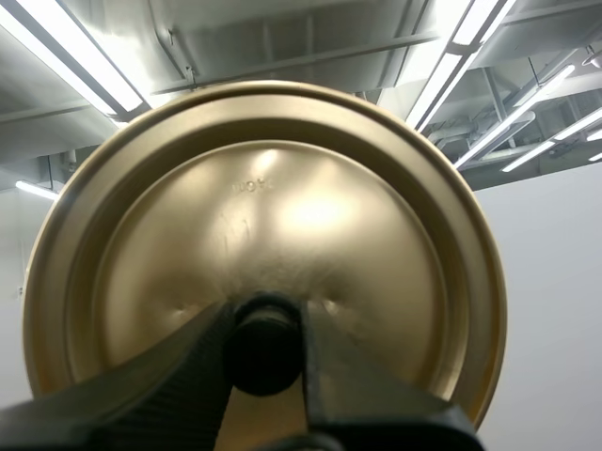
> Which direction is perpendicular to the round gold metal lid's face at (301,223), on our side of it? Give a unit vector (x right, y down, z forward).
x=0.01, y=-0.02, z=-1.00
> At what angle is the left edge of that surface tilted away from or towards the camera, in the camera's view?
1 degree towards the camera.
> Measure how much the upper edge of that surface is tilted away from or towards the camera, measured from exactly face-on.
1 degree away from the camera.
